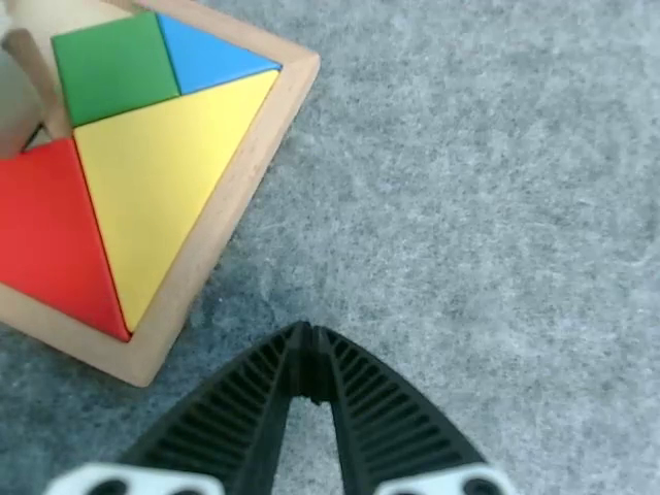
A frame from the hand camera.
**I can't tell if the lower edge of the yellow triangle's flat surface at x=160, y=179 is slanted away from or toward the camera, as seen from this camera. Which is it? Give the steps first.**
Normal (right, down, forward): (0.04, -0.23, -0.97)
Result: Toward.

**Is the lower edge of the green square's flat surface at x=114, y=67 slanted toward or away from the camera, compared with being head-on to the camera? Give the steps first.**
Normal (right, down, forward): (0.02, -0.25, -0.97)
Result: Toward.

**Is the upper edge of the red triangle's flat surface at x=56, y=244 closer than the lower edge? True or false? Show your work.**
Normal (right, down, forward): (0.01, -0.24, -0.97)
Result: False.

